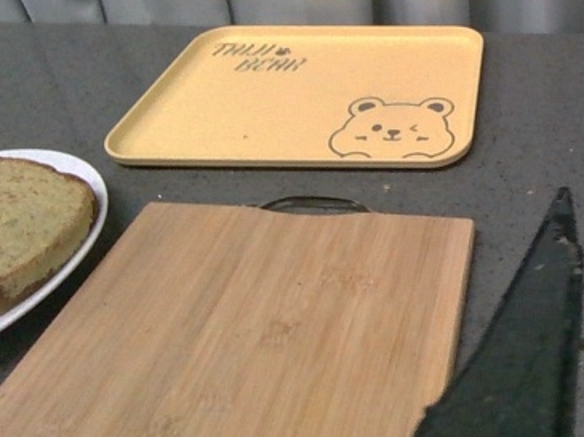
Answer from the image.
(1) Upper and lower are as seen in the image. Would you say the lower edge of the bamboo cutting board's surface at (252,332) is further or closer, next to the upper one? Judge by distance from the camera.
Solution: closer
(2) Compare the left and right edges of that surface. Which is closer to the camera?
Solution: right
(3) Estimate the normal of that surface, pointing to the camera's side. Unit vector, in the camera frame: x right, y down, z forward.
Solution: x=-0.25, y=-0.71, z=-0.66
